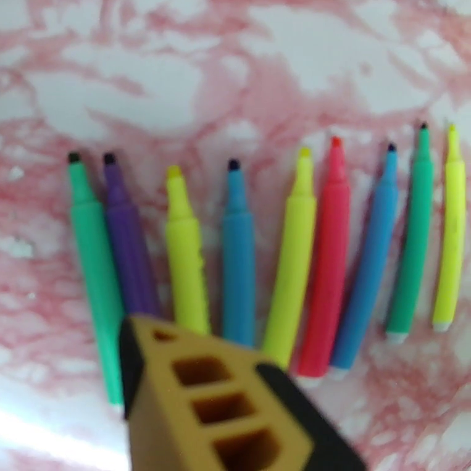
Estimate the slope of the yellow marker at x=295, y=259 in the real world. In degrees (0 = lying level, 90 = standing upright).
2°.

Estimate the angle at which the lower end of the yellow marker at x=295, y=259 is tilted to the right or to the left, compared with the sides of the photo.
9° to the left.

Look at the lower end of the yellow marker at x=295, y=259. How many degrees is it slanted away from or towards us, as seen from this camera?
6° towards us.

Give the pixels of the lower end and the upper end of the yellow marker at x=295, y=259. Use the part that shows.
x=272, y=368 and x=305, y=147

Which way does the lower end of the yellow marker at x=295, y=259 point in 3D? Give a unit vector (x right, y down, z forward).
x=-0.13, y=0.98, z=-0.14

